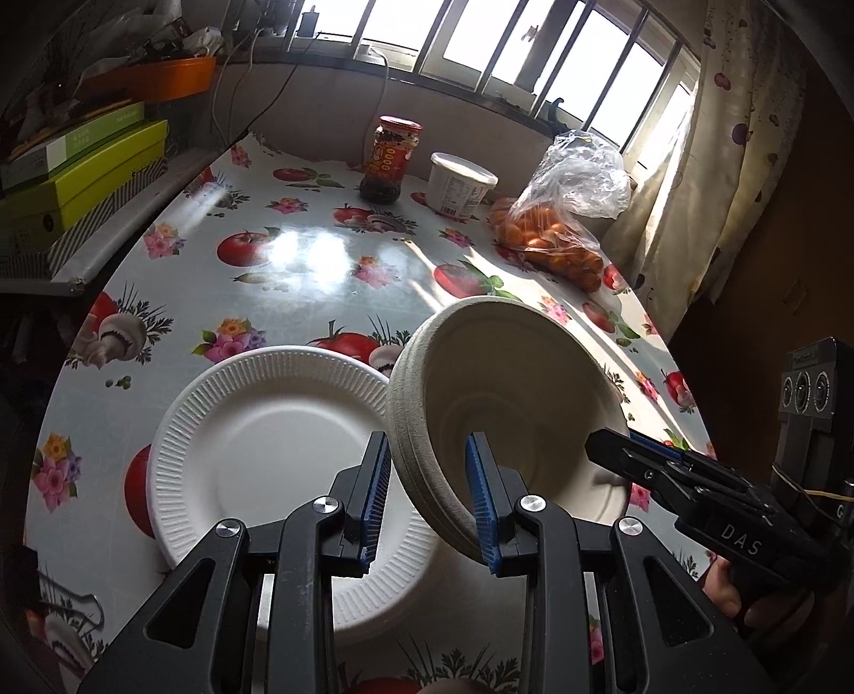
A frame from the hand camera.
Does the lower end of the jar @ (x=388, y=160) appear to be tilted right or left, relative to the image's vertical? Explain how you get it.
Ends: lower (x=375, y=203); upper (x=403, y=119)
Result: Left

